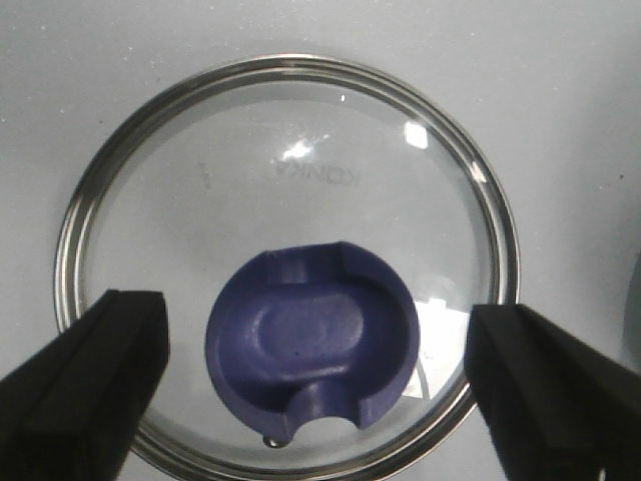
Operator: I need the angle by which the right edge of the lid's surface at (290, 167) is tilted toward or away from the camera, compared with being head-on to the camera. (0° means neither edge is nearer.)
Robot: 3° away from the camera
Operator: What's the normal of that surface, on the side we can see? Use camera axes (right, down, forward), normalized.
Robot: (0.12, 0.18, -0.98)
